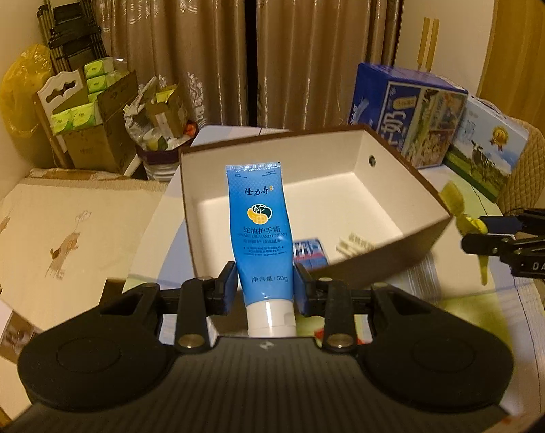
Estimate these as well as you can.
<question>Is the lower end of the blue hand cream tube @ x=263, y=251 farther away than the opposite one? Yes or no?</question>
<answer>No.</answer>
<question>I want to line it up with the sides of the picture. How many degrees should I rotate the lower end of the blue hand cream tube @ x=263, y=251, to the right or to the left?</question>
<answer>Turn it 6° to the left.</answer>
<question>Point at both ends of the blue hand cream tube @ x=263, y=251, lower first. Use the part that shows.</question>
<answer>x=272, y=338 and x=254, y=162</answer>
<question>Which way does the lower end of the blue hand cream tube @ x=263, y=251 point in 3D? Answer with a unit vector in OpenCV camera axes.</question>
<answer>[0.11, 0.89, -0.45]</answer>
